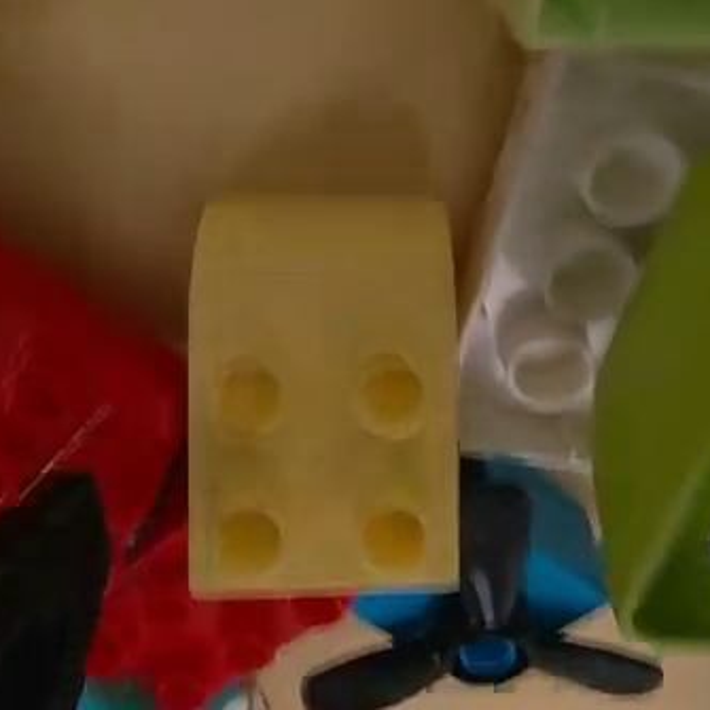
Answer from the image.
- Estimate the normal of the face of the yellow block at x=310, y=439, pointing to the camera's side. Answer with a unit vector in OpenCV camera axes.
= [0.03, 0.03, -1.00]
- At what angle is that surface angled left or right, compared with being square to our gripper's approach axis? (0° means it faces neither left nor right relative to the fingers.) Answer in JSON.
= {"direction": "right", "degrees": 7}
